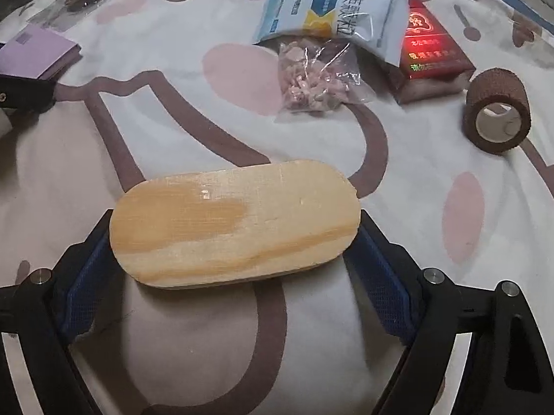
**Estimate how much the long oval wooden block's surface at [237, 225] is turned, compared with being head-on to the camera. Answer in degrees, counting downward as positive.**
-9

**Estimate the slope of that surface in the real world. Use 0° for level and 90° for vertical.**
8°

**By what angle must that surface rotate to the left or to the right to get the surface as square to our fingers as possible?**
Turn it 1° to the left

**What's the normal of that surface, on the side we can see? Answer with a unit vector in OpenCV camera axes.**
[0.15, -0.22, -0.96]

